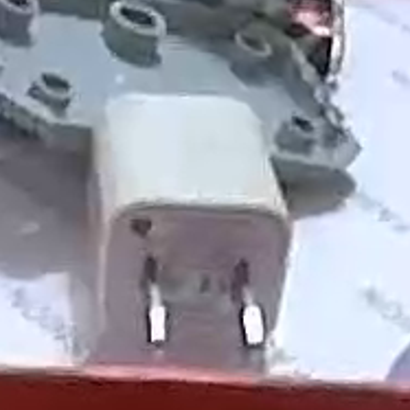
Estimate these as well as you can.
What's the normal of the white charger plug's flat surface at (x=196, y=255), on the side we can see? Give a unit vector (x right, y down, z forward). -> (0.20, 0.39, -0.90)
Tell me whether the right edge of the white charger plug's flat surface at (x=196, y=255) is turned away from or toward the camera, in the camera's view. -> Away.
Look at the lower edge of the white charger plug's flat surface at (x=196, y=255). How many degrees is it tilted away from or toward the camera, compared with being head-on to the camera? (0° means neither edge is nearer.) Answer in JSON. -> {"direction": "away", "degrees": 26}
